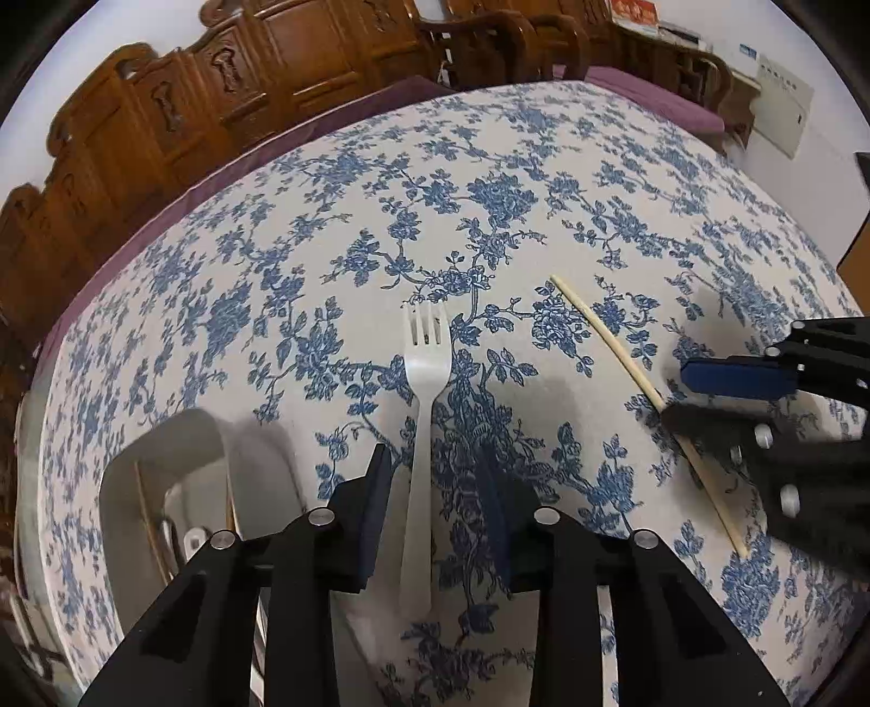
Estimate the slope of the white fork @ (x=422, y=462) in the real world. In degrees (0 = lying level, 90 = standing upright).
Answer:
1°
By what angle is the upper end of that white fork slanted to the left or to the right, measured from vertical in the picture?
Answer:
right by 3°
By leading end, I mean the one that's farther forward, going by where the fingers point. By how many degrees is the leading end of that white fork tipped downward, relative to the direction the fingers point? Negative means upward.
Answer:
-50
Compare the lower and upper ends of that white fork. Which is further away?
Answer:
upper
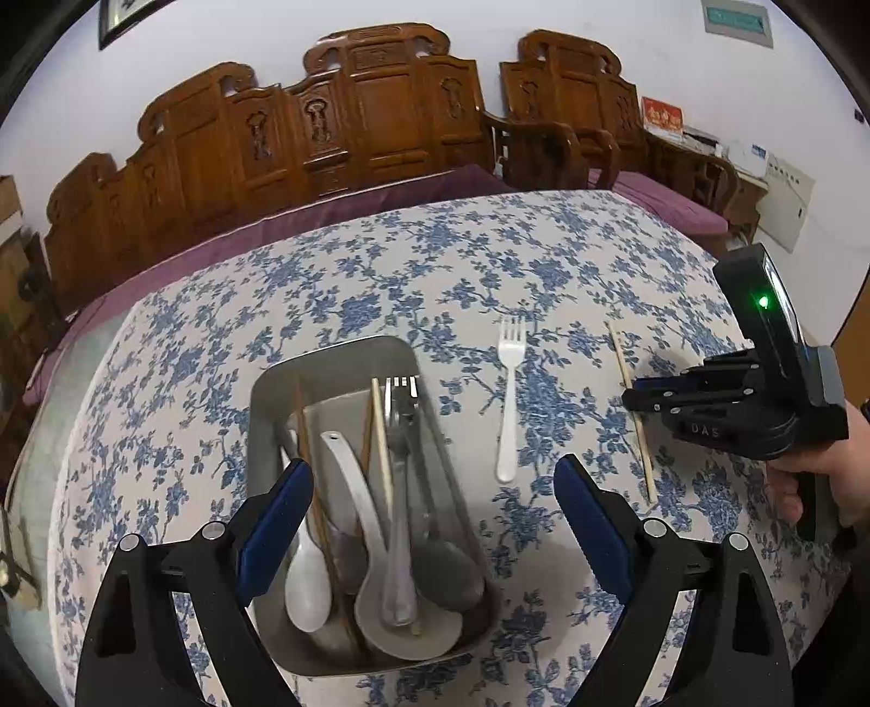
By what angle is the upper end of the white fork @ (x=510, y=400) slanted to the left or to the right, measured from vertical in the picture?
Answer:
right by 2°
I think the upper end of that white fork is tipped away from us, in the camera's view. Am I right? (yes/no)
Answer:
yes
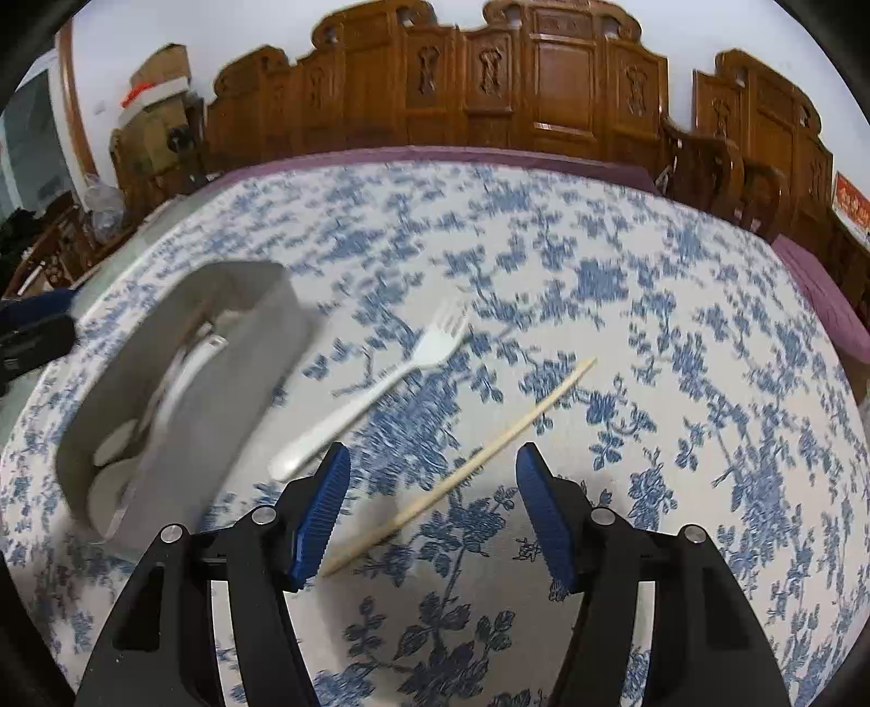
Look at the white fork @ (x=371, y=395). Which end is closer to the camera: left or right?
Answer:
left
